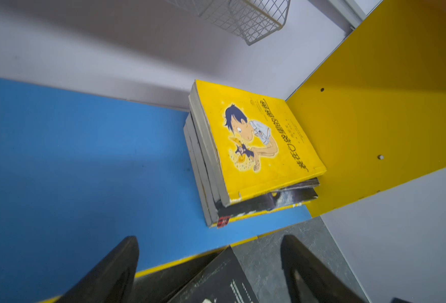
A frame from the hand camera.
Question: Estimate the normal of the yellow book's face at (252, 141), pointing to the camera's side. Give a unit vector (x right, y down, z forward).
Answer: x=0.55, y=-0.43, z=-0.71

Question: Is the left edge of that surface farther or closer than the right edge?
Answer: closer

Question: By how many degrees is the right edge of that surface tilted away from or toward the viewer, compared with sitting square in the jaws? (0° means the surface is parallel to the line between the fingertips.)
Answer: away from the viewer by 28 degrees

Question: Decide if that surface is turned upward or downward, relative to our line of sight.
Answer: upward

